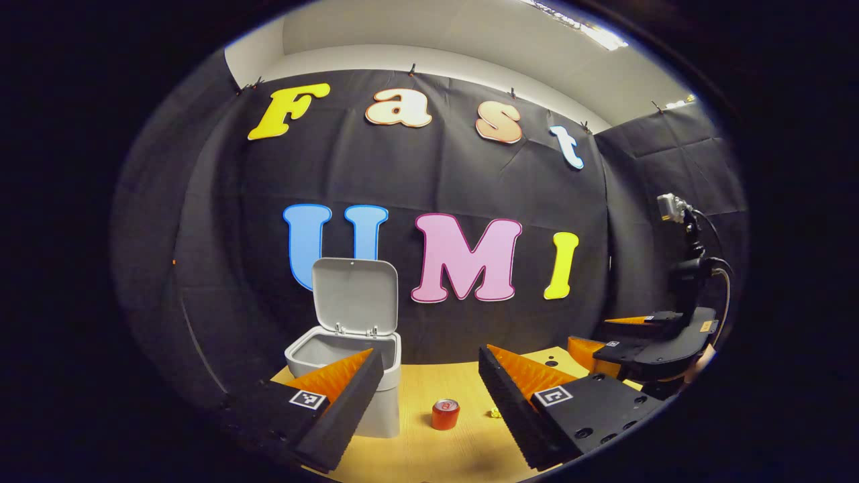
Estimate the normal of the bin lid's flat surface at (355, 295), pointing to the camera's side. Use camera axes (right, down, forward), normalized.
x=0.13, y=0.04, z=-0.99

